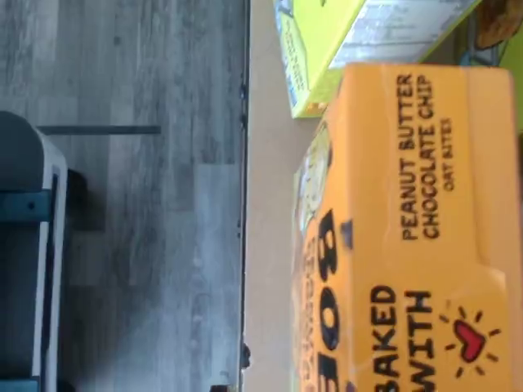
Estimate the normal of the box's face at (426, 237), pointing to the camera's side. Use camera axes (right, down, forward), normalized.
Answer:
(-0.01, -0.17, -0.99)
